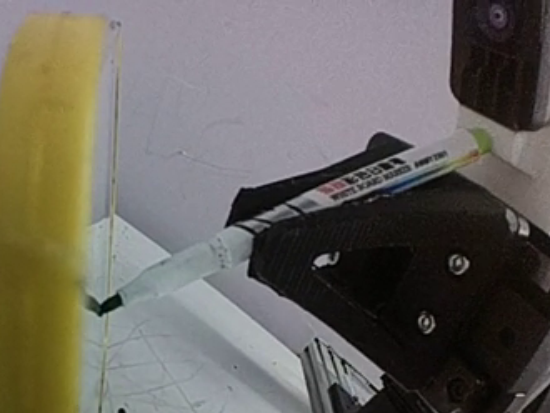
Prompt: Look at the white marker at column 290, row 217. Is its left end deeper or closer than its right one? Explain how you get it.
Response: Ends: left column 96, row 306; right column 486, row 132
Axis, right to left (right, down, forward): [-0.85, 0.39, -0.35]
Result: closer

